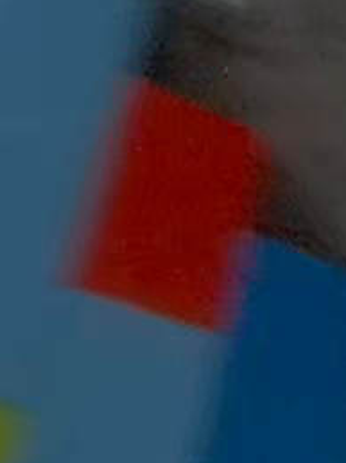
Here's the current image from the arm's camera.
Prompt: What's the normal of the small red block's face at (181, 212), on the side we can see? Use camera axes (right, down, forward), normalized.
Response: [0.56, -0.43, -0.71]

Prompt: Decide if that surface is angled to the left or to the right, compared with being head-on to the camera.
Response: To the right

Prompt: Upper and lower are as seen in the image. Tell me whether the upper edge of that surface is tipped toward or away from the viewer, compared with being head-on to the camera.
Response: Away from the viewer

